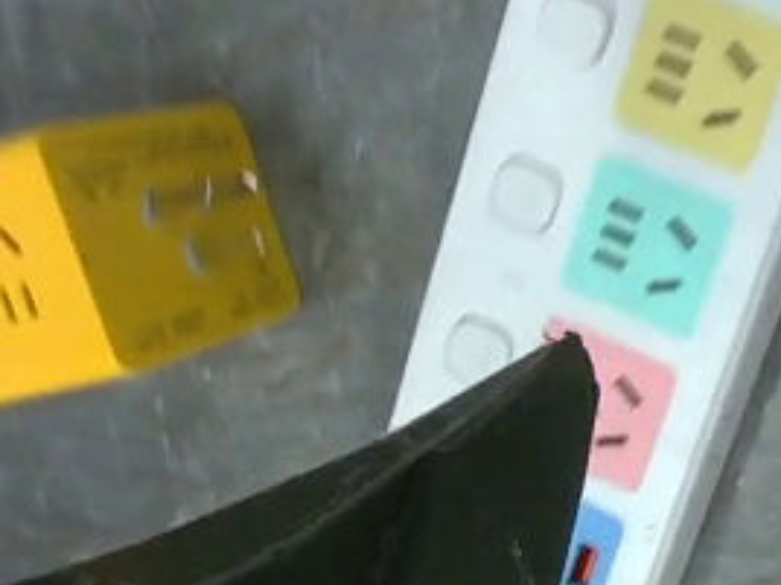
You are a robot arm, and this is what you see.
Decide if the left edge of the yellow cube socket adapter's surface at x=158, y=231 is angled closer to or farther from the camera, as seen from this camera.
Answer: closer to the camera
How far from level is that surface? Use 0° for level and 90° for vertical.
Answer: 89 degrees
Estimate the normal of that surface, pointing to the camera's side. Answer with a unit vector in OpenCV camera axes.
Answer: [0.75, -0.17, -0.63]
